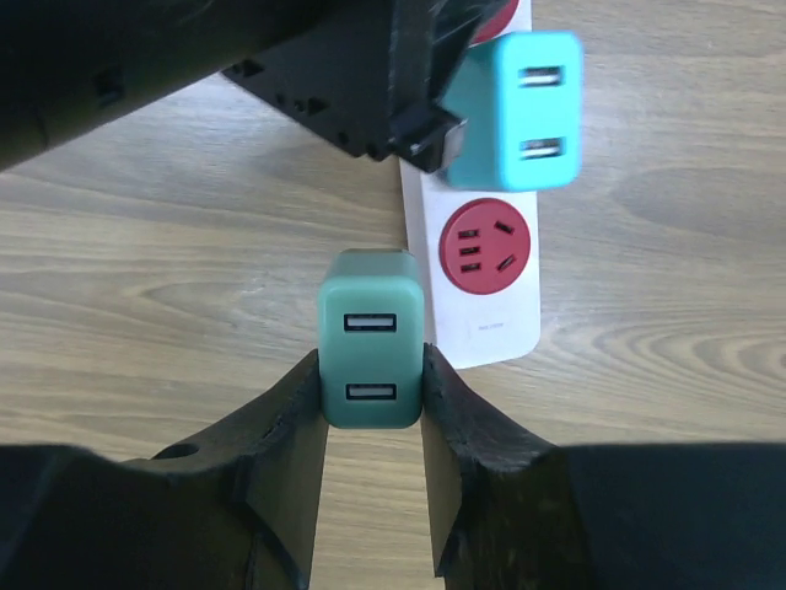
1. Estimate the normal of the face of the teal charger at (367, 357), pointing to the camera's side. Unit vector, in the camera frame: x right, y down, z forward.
(0.01, 0.23, -0.97)
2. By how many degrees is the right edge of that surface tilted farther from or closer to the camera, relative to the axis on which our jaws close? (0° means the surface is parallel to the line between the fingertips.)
1 degree farther
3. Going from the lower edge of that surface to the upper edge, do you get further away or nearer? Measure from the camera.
nearer
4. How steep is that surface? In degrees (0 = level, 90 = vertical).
4 degrees
